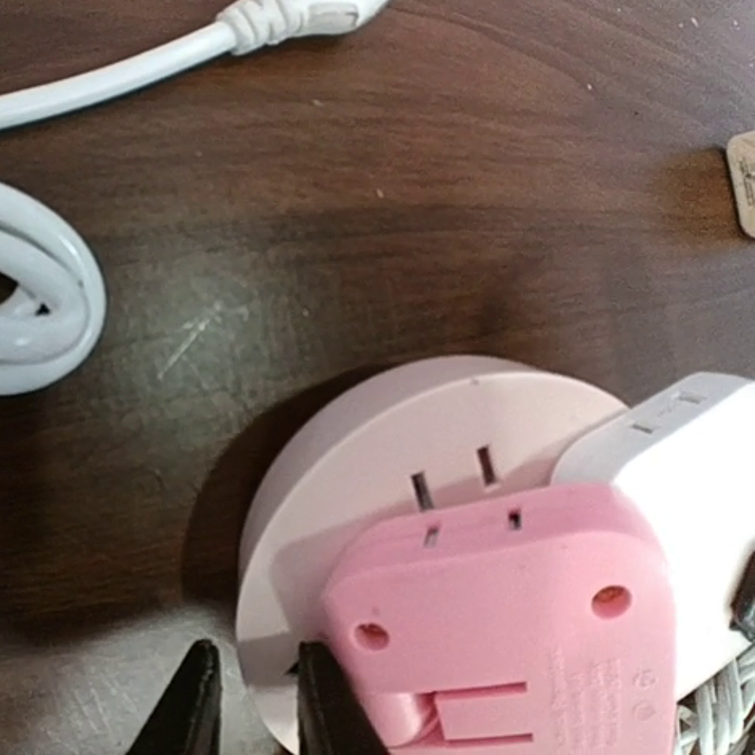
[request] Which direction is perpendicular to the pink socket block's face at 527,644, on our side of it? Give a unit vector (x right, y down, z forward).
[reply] x=-0.14, y=0.22, z=-0.97
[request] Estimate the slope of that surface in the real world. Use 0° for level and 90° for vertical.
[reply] 41°
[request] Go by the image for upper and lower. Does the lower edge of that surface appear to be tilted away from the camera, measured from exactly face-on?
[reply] yep
